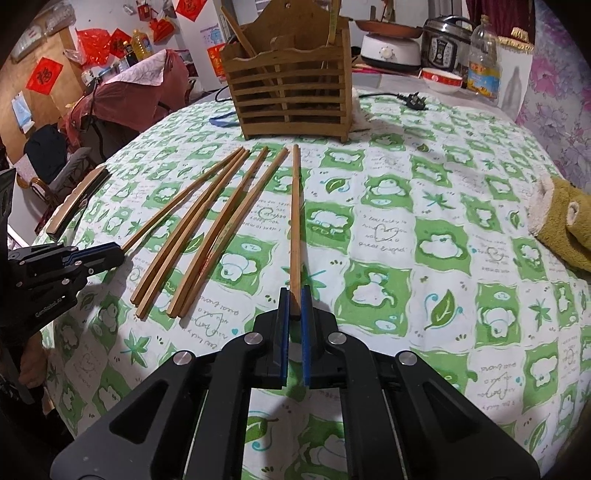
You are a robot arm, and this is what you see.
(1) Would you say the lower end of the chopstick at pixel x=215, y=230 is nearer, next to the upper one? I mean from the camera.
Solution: yes
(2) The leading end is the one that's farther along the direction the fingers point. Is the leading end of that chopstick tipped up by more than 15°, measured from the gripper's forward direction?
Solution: yes
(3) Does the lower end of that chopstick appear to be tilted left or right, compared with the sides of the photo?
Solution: left
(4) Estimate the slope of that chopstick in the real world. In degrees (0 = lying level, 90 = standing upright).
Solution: 2°
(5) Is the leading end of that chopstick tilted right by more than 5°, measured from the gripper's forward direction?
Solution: yes
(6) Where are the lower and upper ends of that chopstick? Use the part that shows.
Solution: x=170, y=317 and x=268, y=148
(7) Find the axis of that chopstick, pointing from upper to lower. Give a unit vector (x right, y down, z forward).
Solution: (-0.22, 0.75, -0.62)
